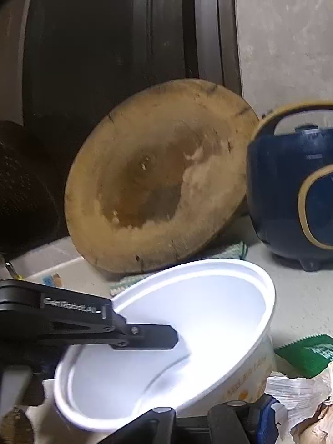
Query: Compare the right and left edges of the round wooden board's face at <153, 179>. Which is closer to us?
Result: the right edge
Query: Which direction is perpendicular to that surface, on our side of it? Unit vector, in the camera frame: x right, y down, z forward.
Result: (-0.38, -0.04, -0.92)
